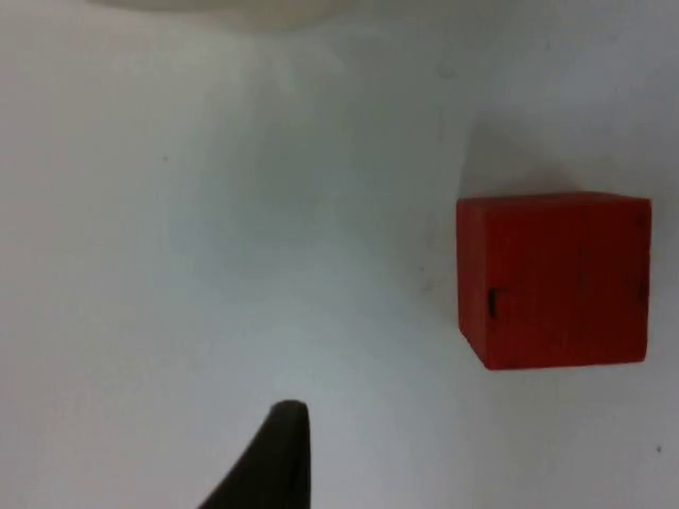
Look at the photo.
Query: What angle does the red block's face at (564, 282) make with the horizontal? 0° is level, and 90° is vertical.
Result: 2 degrees.
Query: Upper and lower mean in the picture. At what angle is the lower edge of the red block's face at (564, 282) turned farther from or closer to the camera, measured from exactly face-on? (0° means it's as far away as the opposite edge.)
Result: Farther by 7 degrees.
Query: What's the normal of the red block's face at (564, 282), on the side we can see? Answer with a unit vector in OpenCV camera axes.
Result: [-0.02, 0.08, -1.00]
